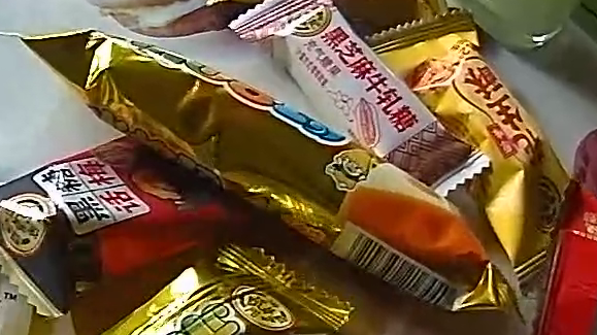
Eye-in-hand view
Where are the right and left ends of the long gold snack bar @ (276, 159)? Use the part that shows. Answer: (510, 305) and (27, 32)
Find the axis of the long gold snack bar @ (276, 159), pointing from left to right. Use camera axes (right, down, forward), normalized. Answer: x=0.88, y=0.48, z=-0.08
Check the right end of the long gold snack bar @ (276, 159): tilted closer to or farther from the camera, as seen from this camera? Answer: Closer
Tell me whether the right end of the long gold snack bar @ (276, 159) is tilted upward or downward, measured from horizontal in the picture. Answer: Down
